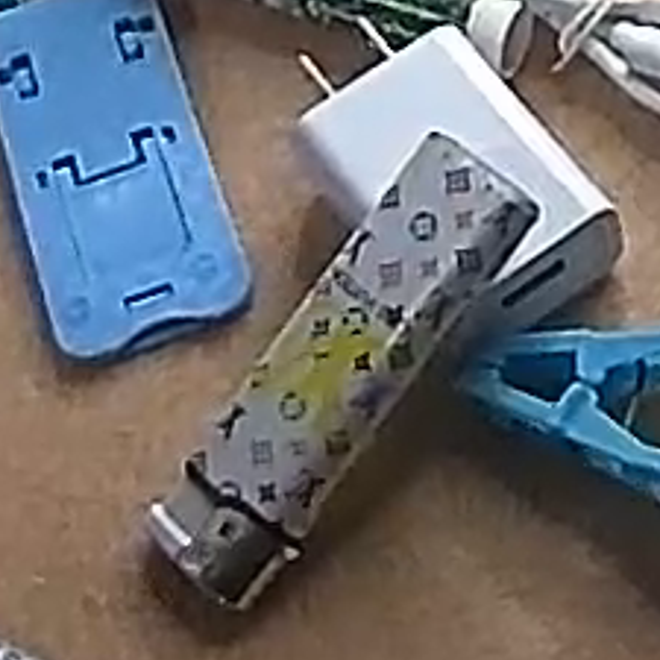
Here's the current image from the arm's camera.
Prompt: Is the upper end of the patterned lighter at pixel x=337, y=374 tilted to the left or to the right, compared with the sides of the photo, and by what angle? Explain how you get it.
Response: Ends: upper x=486, y=159; lower x=188, y=587
Result: To the right by 35 degrees

